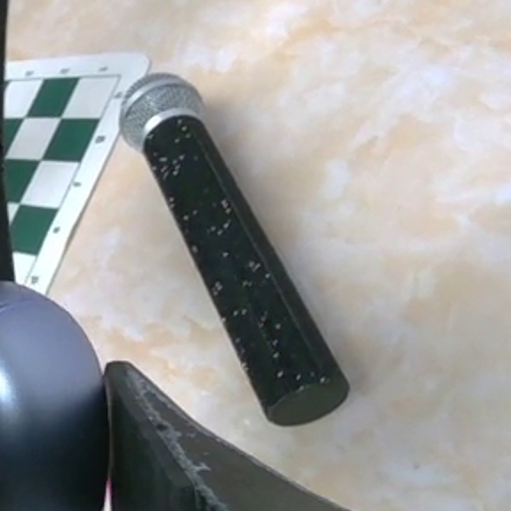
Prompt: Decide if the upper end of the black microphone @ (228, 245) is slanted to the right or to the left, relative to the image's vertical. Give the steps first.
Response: Ends: upper (145, 77); lower (314, 420)
Result: Left.

